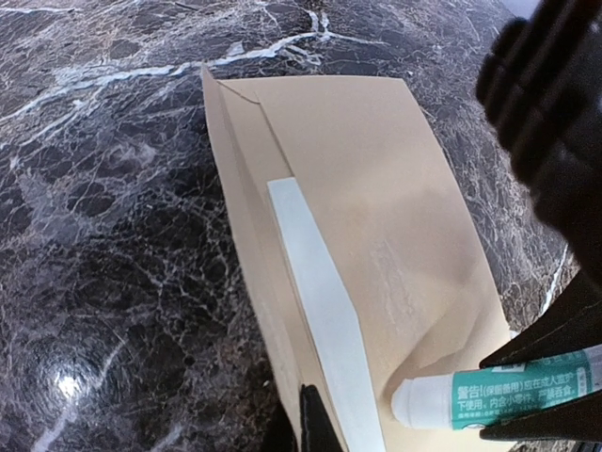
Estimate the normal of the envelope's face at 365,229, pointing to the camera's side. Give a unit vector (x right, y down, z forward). (0.29, -0.32, -0.90)
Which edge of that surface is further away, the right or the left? The right edge
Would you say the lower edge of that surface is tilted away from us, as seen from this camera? No
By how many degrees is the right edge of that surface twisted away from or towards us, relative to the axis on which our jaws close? 16 degrees away from us
